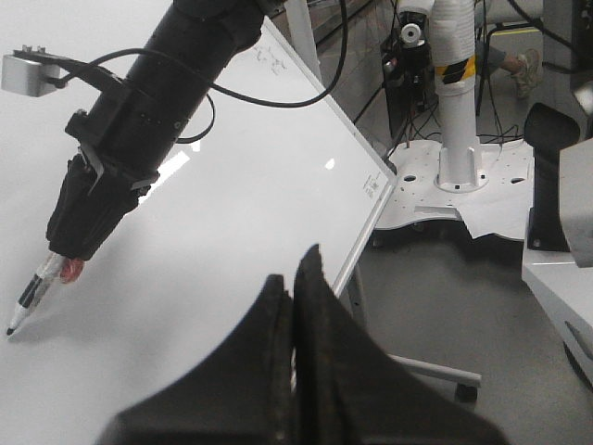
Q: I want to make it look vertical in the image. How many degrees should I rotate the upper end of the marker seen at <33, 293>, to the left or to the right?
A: Turn it left by 33°.
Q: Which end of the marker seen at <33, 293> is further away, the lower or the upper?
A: Lower.
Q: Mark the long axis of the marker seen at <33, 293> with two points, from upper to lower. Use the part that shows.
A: <59, 254> and <6, 334>
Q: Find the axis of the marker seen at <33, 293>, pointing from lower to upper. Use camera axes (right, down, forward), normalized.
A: [0.61, -0.73, -0.31]
